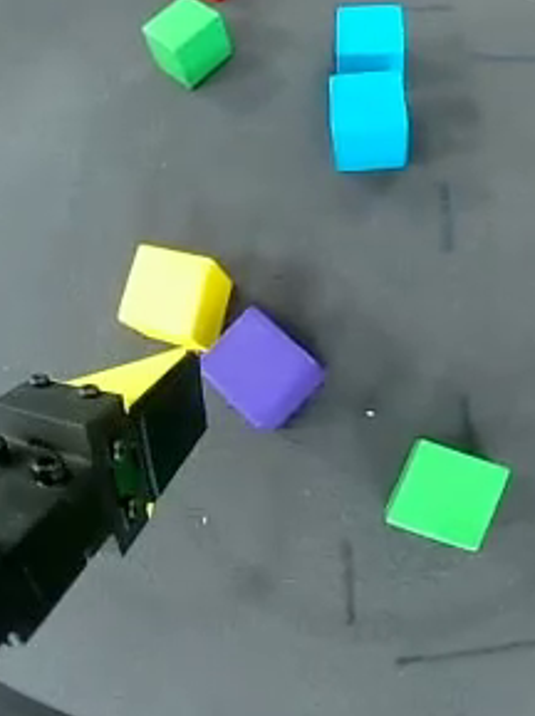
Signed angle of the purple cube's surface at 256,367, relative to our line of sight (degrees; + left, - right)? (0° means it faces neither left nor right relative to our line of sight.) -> 13
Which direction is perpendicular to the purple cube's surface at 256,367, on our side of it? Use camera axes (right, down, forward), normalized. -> x=-0.21, y=-0.16, z=-0.97
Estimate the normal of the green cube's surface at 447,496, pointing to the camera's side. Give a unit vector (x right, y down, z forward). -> x=-0.22, y=-0.16, z=-0.96
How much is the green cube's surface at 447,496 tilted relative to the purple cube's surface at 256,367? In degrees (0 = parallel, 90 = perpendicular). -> 1 degree
